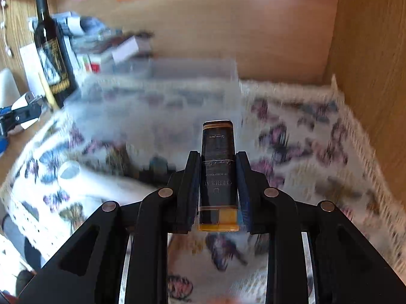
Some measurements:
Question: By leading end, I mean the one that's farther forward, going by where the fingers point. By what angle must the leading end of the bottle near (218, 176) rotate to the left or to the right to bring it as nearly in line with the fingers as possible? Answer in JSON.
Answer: {"turn": "none", "degrees": 0}

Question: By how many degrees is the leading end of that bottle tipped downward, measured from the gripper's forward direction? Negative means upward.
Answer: -28

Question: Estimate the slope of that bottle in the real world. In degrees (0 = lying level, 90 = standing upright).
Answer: 6°

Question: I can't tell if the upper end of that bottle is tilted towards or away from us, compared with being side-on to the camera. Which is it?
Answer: Away

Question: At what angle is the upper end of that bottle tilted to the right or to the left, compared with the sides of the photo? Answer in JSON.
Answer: {"direction": "none", "degrees": 0}

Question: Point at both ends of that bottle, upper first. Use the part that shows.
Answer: (218, 119) and (218, 231)

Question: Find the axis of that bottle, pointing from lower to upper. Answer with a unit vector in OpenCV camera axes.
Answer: (0.05, -0.82, 0.57)

